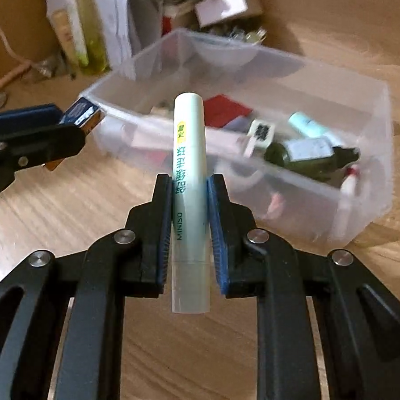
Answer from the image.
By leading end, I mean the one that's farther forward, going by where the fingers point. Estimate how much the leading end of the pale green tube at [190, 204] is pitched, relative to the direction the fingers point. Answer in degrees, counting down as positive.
-42
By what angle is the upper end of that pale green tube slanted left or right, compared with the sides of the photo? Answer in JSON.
{"direction": "left", "degrees": 1}
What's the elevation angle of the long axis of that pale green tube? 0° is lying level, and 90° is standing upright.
17°
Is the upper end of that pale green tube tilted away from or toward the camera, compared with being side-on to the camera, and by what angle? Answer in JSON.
{"direction": "away", "degrees": 18}
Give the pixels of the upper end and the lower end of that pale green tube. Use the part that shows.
[188, 92] and [192, 314]
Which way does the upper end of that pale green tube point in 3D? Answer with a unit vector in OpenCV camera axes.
x=-0.03, y=-0.96, z=0.27
